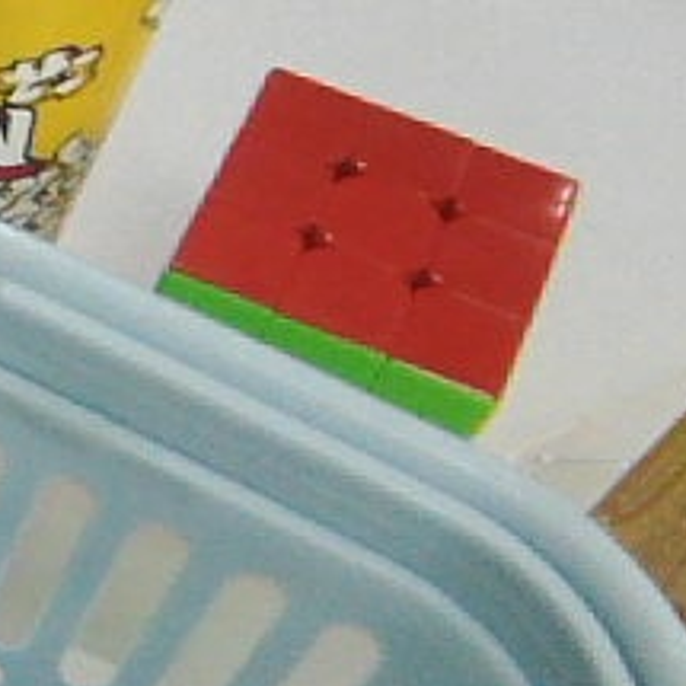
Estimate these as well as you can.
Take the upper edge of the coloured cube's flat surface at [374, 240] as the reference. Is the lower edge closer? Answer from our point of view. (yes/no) Yes.
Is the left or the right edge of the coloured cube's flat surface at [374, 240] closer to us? The left edge.
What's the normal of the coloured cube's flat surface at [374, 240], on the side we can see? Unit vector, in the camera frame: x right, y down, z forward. (0.37, -0.64, -0.67)
